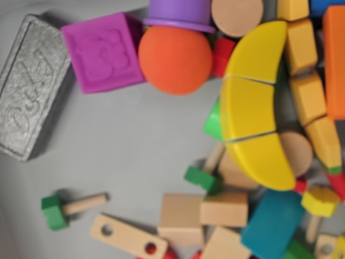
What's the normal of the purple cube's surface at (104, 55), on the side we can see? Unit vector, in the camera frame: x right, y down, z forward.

[-0.16, 0.04, -0.99]

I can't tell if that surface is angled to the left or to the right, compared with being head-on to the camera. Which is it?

Left

